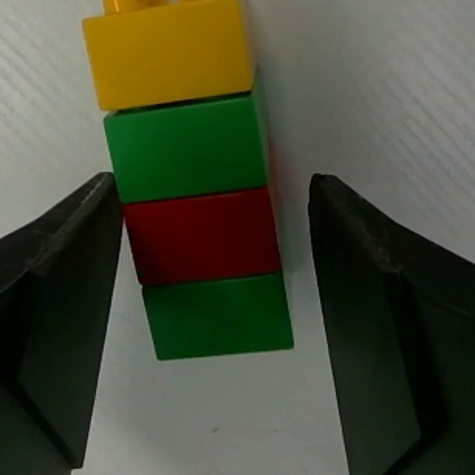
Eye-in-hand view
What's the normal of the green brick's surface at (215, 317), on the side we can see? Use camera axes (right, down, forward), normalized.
x=-0.06, y=0.42, z=-0.91

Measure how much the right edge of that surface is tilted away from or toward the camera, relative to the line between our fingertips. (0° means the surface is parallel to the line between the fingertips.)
5° toward.

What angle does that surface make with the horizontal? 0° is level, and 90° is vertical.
2°.

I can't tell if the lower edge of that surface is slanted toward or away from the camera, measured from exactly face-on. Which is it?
Away.

